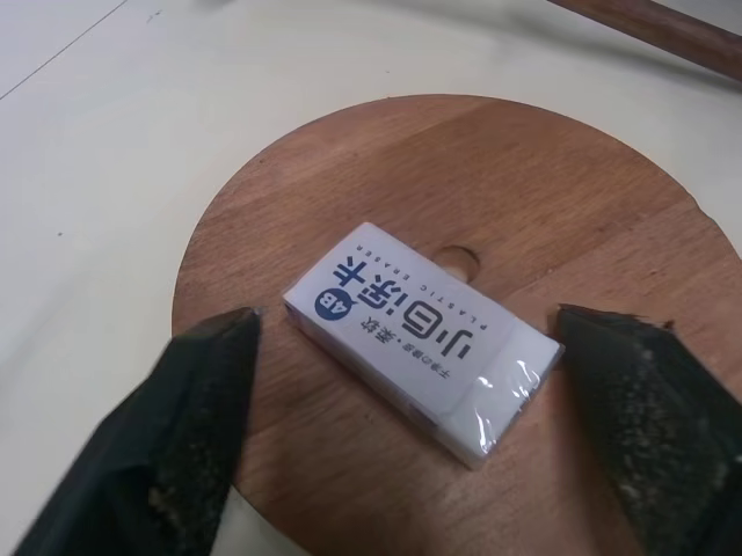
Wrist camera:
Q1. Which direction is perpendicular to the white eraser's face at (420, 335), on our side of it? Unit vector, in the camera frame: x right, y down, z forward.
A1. [-0.04, -0.53, -0.85]

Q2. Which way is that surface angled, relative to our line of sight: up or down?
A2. up

